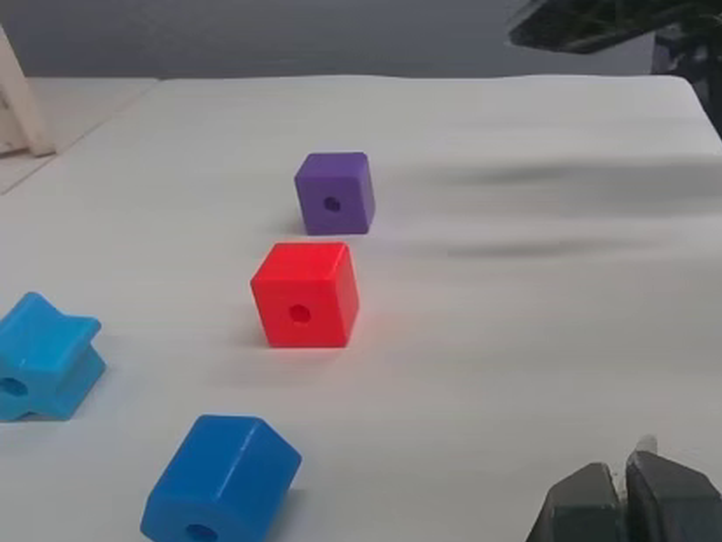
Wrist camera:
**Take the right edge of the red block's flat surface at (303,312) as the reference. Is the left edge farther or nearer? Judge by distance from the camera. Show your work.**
Normal (right, down, forward): x=-0.20, y=0.48, z=-0.86
Result: Farther

